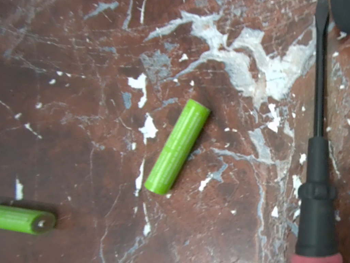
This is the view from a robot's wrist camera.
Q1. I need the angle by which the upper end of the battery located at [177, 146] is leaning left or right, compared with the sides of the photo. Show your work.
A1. Ends: upper [199, 103]; lower [154, 192]
Result: Right by 27 degrees.

